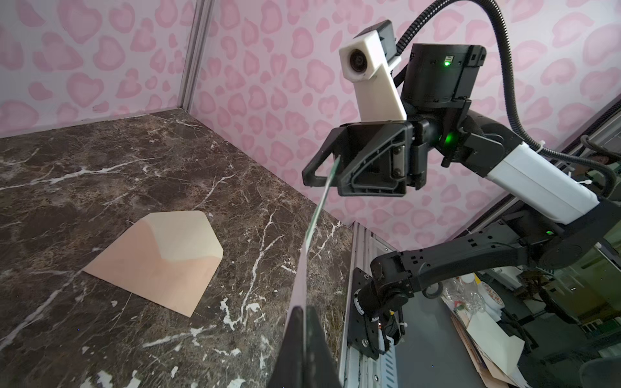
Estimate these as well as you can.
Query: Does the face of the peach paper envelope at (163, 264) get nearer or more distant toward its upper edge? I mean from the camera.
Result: More distant.
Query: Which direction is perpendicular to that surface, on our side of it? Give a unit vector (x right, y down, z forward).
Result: (0.50, -0.70, -0.51)
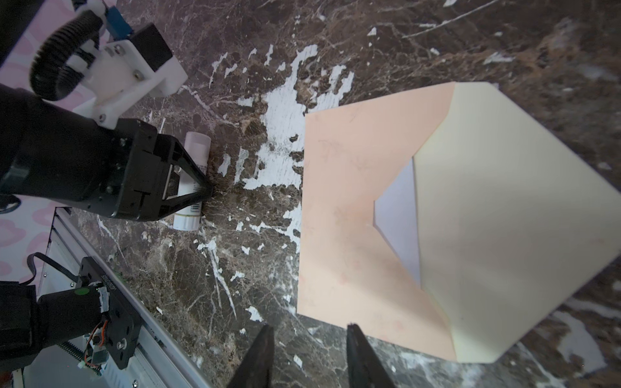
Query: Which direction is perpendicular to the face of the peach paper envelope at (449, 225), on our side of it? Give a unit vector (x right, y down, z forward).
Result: (-0.47, -0.08, -0.88)
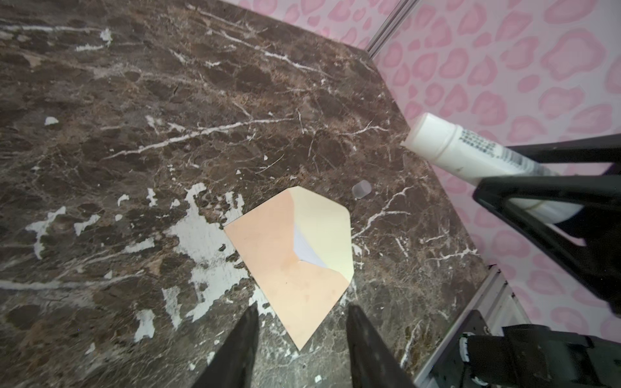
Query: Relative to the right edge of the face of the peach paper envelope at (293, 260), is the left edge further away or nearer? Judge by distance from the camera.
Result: Nearer.
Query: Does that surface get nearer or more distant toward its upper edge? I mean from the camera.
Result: More distant.
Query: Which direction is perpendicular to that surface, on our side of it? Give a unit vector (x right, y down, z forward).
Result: (0.49, -0.40, -0.77)
